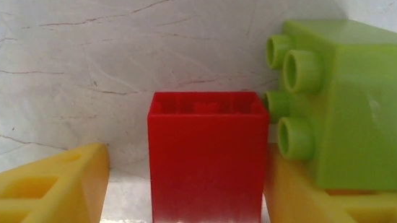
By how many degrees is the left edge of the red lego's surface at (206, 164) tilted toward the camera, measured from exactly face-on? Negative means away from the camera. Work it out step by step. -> Normal (right, down, forward): [0.03, 0.42, -0.91]
Result: 4
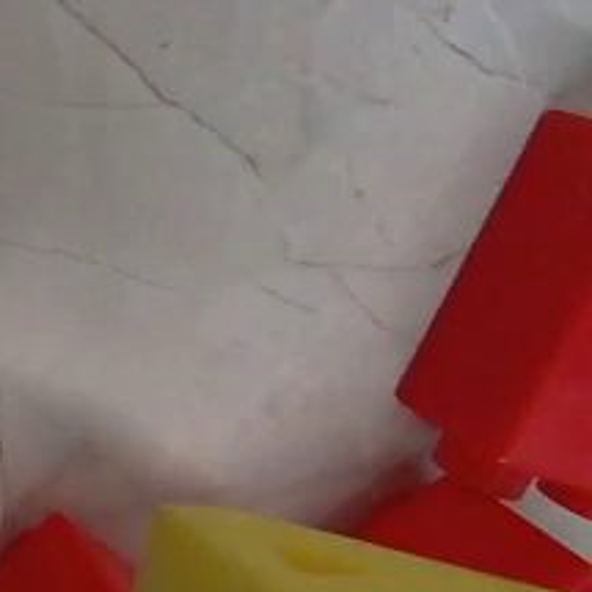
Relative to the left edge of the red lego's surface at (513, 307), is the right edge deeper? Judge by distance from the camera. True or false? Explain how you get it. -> Normal (right, down, forward): [-0.66, -0.19, -0.73]
Result: false
